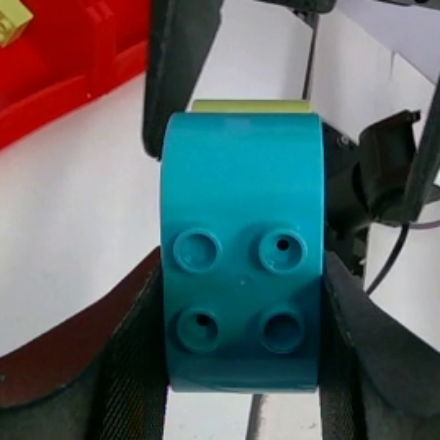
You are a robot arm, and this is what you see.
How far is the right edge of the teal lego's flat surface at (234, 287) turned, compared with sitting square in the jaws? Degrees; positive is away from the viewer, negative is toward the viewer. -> 1
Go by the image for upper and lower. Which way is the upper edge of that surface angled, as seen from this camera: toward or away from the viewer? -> Toward the viewer
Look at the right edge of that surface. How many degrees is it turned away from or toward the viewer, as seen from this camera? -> Toward the viewer by 3°
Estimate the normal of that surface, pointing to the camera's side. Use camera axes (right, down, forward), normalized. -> x=-0.07, y=0.22, z=-0.97
